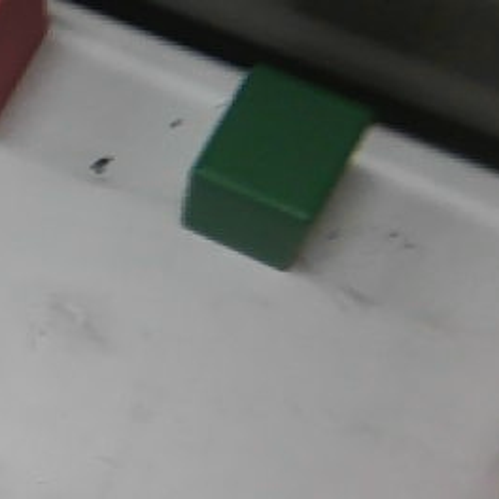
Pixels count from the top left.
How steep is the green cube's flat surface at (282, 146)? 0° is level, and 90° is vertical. 4 degrees
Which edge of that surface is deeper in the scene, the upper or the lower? the upper edge
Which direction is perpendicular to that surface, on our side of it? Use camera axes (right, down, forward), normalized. x=0.08, y=-0.32, z=-0.94
